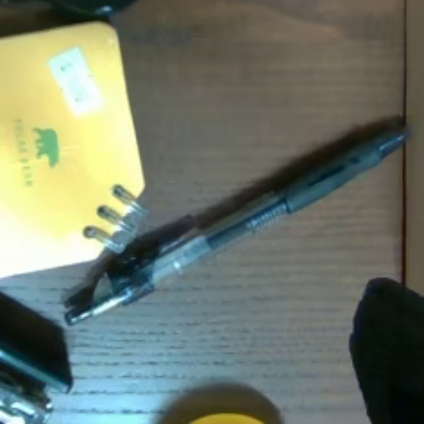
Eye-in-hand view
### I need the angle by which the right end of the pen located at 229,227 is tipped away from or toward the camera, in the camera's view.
12° away from the camera

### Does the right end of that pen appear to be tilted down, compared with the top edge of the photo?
no

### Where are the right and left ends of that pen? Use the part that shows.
410,137 and 61,309

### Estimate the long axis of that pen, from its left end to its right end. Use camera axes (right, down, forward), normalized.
(0.88, -0.44, 0.17)

